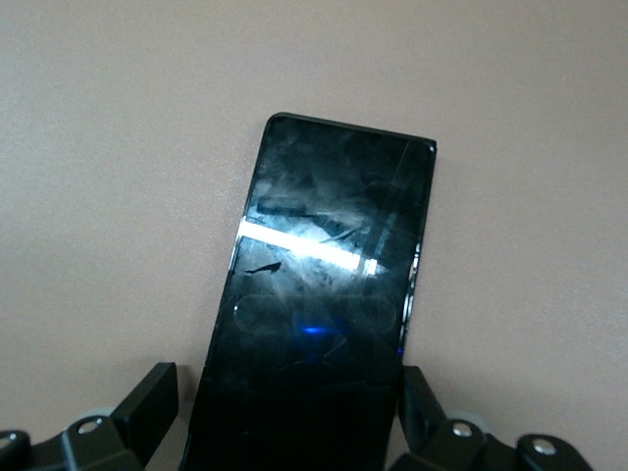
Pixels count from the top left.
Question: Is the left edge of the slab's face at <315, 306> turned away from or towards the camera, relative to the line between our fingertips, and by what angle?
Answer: 2° away from the camera.

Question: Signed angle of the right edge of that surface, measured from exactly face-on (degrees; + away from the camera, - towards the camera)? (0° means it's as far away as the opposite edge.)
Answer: -2

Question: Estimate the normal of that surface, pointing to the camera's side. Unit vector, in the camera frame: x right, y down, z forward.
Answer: (-0.04, -0.18, -0.98)

